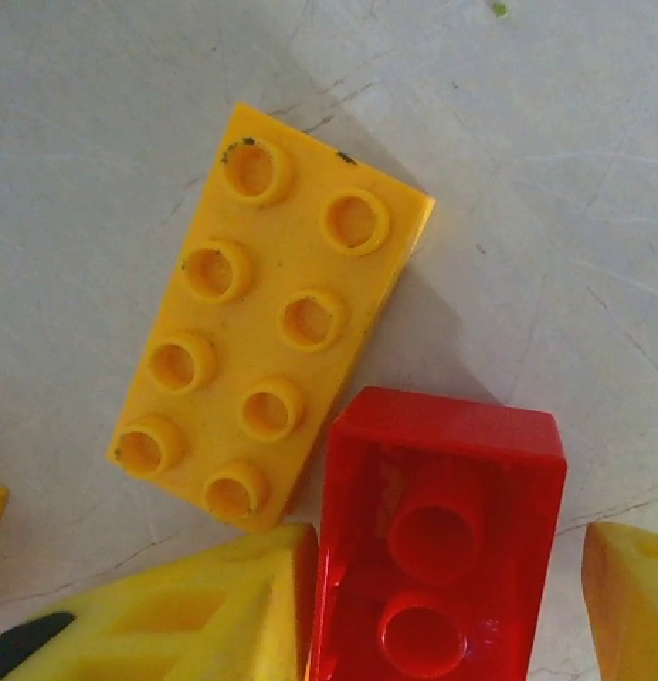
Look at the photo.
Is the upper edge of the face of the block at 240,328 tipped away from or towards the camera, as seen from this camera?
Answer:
towards
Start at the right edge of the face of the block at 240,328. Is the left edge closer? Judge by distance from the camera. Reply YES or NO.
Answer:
NO
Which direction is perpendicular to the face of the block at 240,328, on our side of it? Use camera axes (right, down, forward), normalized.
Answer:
(-0.32, 0.20, -0.93)
